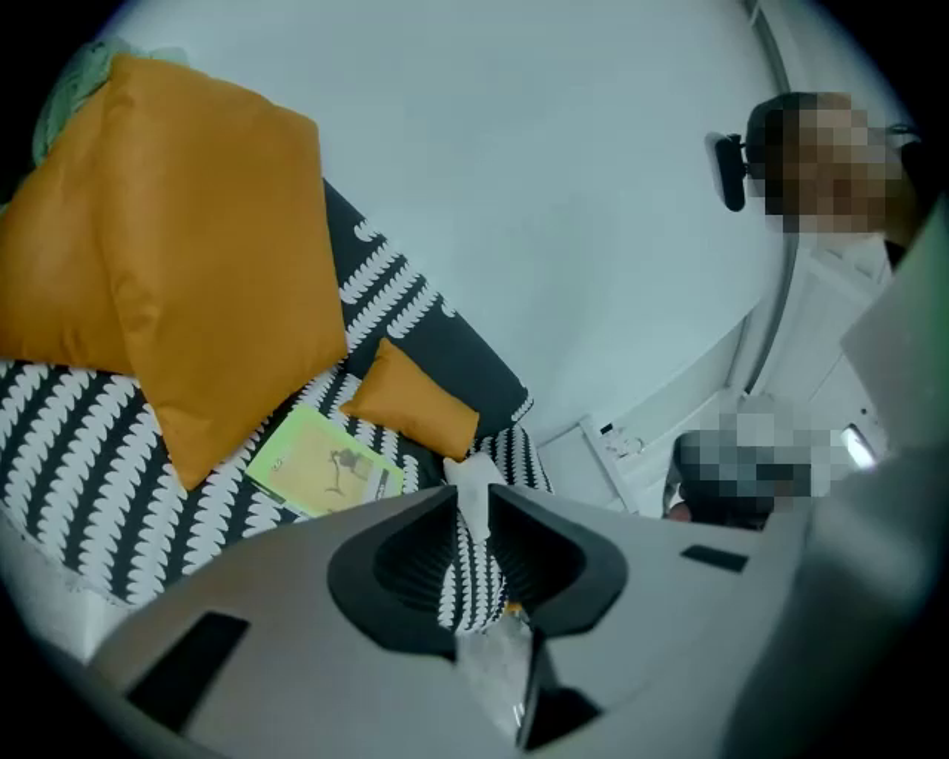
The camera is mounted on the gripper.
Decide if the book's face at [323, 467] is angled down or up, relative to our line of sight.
Up.

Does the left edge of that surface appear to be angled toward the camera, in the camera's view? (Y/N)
Y

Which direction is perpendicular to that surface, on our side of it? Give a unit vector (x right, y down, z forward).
[0.78, -0.54, -0.33]

